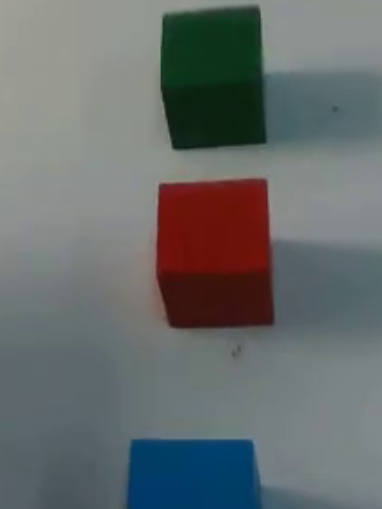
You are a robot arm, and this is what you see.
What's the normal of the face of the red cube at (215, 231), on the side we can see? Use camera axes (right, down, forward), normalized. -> x=-0.10, y=-0.52, z=-0.85
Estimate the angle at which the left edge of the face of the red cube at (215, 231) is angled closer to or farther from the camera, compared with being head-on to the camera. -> 6 degrees farther.
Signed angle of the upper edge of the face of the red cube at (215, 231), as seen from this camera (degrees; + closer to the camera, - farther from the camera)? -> -33
